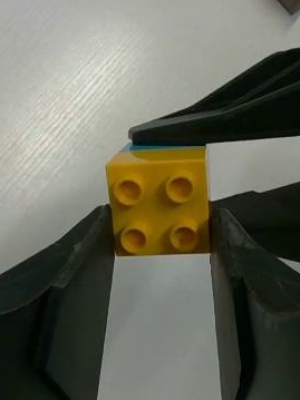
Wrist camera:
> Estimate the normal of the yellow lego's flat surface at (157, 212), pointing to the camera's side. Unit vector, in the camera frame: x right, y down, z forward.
[-0.12, 0.26, -0.96]
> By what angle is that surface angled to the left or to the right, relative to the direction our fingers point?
4 deg left.
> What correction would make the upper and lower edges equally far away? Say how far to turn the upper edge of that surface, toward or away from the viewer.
Turn it 17 deg away from the viewer.
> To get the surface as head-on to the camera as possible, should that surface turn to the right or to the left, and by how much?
Turn it 6 deg right.
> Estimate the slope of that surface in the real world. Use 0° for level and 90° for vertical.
33 deg.
